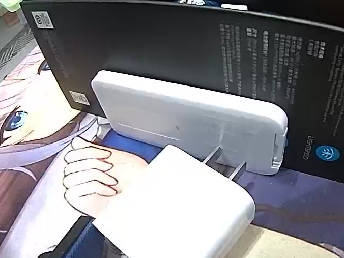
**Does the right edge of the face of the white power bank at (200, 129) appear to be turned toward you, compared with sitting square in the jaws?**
Yes

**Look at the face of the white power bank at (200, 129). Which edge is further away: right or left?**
The left edge

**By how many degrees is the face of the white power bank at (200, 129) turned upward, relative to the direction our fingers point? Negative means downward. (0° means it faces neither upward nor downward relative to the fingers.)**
-36

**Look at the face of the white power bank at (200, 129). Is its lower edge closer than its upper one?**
No

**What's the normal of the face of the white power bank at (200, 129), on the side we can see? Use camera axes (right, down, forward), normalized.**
(-0.44, 0.72, -0.54)

